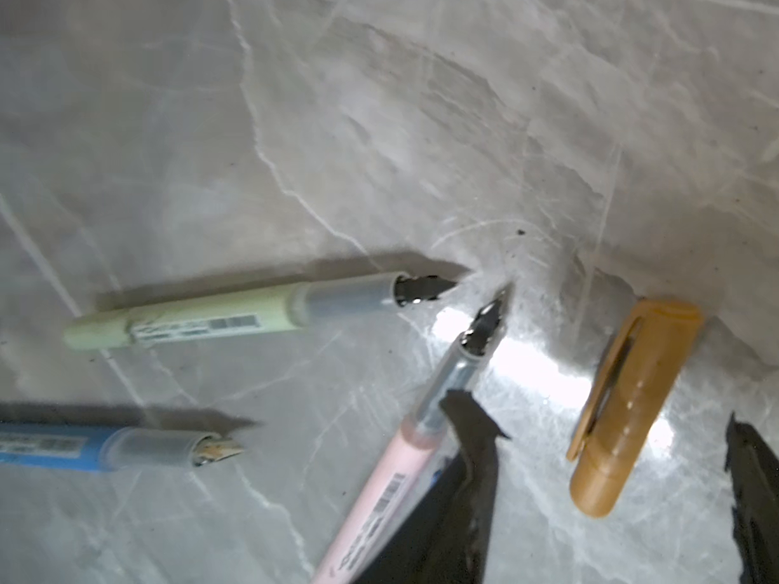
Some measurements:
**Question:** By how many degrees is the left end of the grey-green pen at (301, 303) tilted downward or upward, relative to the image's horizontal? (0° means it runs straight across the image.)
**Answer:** 9 degrees down.

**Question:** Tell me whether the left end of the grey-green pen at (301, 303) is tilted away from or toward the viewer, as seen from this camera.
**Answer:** Away.

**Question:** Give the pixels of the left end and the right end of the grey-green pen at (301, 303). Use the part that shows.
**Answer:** (63, 340) and (455, 280)

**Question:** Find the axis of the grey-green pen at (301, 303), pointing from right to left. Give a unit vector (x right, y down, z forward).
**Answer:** (-0.83, 0.09, 0.56)

